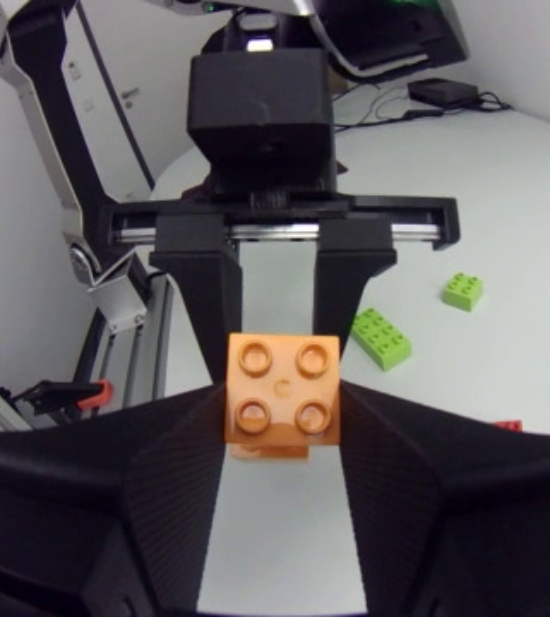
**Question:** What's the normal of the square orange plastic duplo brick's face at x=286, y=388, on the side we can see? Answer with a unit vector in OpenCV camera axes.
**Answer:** x=-0.01, y=-0.30, z=-0.95

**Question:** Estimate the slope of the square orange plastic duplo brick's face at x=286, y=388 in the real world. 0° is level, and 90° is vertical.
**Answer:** 37°

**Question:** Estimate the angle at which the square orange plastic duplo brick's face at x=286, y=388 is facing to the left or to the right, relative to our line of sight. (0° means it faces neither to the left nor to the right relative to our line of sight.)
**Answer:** 1° right

